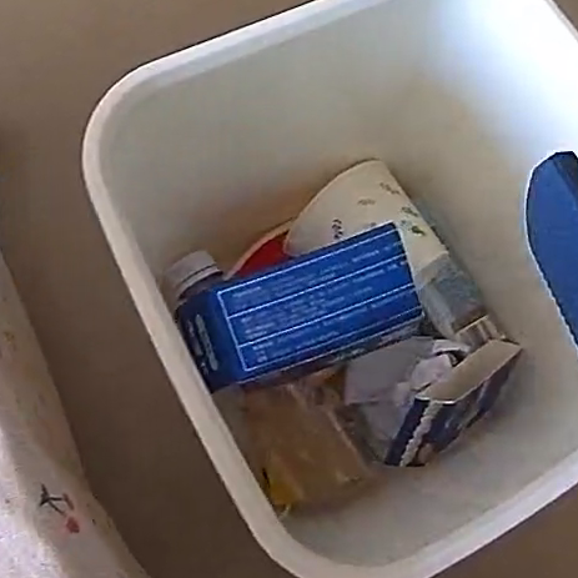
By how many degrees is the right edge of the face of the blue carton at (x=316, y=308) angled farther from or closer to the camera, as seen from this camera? Farther by 3 deg.
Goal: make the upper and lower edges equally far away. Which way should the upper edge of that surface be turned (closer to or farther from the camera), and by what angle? Turn it closer to the camera by 2 deg.
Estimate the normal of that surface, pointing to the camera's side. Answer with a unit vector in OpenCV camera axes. x=0.02, y=-0.06, z=-1.00
